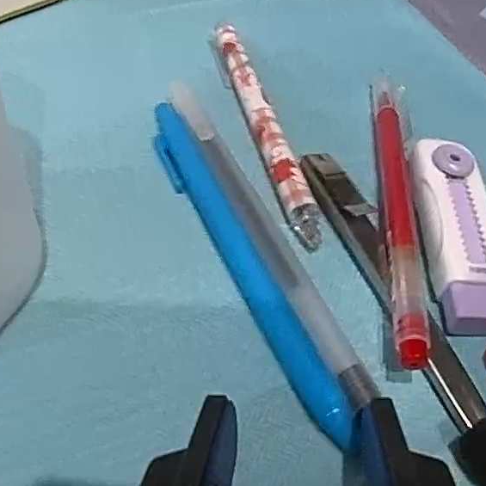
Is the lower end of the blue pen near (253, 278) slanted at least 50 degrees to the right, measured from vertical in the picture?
no
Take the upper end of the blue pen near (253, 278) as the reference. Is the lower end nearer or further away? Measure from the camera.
nearer
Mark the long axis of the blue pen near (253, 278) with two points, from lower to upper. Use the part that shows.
(353, 449) and (157, 105)
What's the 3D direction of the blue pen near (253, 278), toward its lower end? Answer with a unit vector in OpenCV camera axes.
x=0.42, y=0.73, z=-0.54
